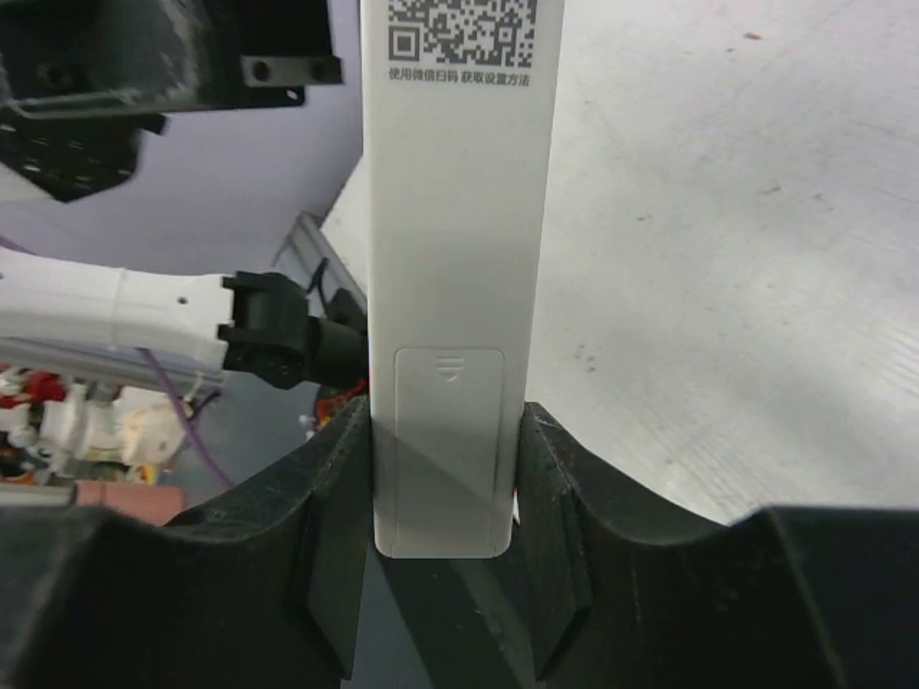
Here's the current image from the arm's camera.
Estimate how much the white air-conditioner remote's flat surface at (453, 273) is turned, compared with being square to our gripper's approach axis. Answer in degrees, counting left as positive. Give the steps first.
Normal (right, down, forward): (0.06, 0.38, -0.92)
Fingers: (0.00, -0.76, 0.64)
Result: -4
